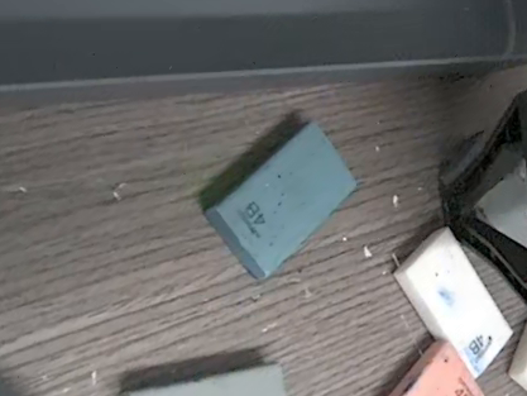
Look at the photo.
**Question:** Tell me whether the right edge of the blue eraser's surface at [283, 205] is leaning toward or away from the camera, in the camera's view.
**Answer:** away

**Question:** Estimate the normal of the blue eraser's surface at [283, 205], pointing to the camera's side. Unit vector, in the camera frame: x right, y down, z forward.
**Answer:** (0.47, -0.18, -0.86)

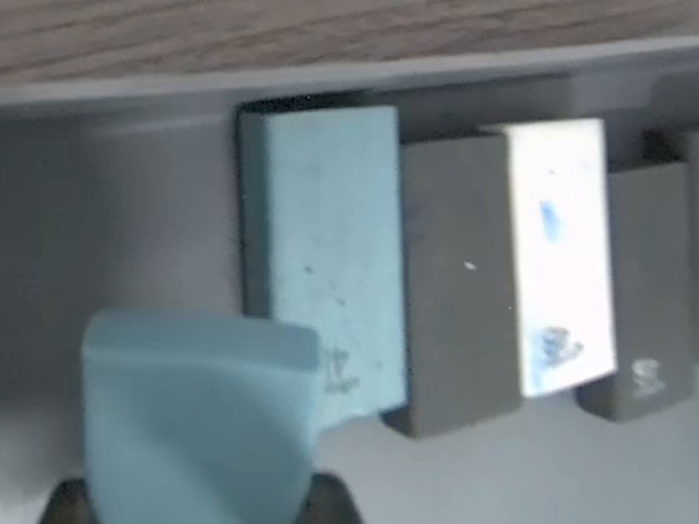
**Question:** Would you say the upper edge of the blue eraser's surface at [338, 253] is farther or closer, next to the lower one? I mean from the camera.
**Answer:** closer

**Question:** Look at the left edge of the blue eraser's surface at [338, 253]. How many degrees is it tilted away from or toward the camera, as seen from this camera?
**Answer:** toward by 38 degrees

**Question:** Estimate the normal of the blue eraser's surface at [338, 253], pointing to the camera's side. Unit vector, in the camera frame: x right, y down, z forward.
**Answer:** (0.61, 0.19, -0.77)

